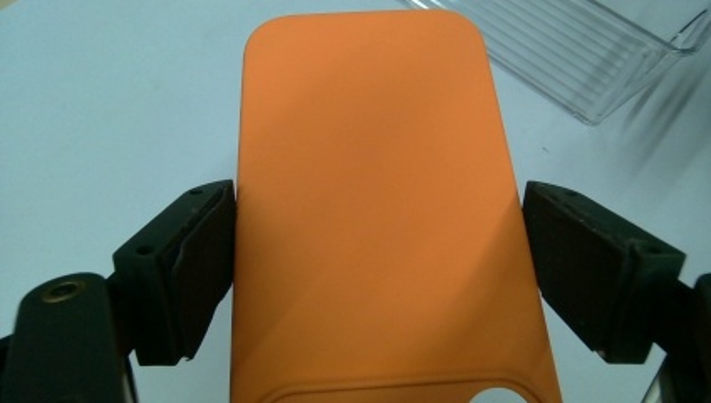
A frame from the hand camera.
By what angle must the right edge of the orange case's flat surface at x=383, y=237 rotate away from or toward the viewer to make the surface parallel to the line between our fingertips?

Turn it toward the viewer by 3°

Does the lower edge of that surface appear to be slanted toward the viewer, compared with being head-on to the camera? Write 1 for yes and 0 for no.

1

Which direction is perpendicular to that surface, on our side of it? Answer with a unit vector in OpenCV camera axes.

(0.05, -0.27, -0.96)

